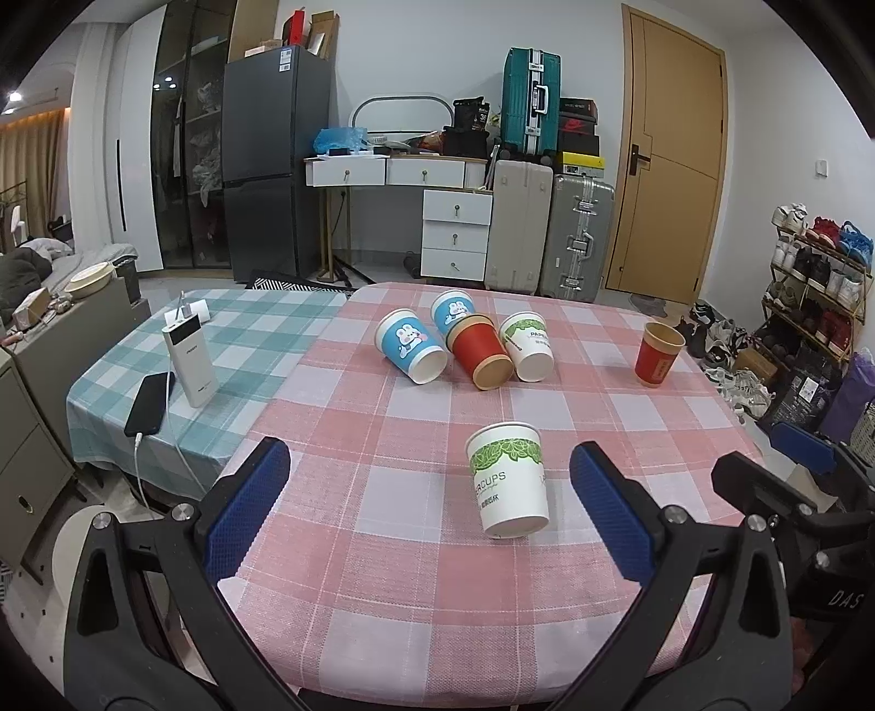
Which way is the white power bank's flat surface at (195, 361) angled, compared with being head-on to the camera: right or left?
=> right
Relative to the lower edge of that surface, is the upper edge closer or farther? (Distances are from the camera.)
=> closer
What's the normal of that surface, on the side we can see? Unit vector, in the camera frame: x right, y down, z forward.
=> [0.96, 0.19, -0.22]
